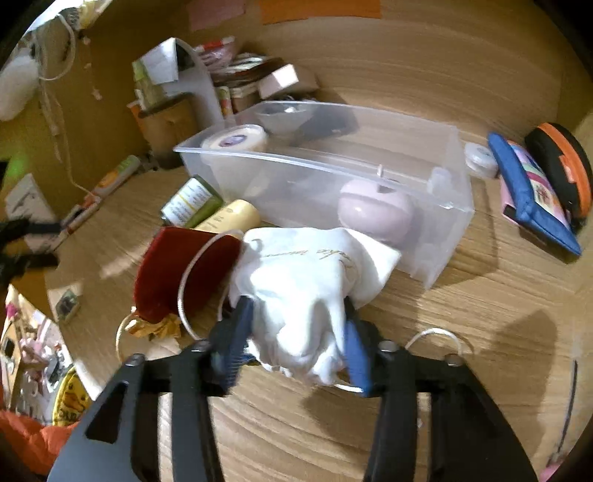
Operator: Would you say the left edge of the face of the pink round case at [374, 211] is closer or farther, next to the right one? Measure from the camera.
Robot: Farther
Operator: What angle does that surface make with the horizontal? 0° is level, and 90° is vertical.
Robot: 85°
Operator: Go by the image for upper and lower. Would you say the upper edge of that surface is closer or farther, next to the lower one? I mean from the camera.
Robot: Closer
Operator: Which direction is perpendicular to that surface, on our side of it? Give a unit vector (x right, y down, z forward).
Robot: [-0.51, 0.71, -0.47]
